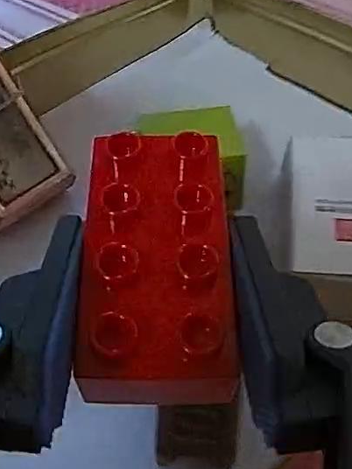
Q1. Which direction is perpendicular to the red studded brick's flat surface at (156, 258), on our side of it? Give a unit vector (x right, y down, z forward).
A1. x=0.03, y=-0.51, z=-0.86

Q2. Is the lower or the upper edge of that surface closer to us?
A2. lower

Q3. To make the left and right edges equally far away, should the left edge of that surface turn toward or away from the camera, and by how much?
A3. 0°

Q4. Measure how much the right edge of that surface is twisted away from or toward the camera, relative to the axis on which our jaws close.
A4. 0°

